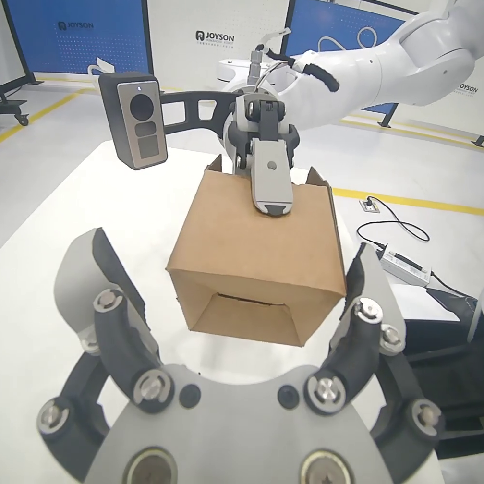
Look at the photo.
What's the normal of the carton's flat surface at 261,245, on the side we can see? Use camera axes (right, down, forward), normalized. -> (0.05, -0.59, -0.81)
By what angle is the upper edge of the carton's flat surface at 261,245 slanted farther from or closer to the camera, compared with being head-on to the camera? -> farther from the camera by 35 deg
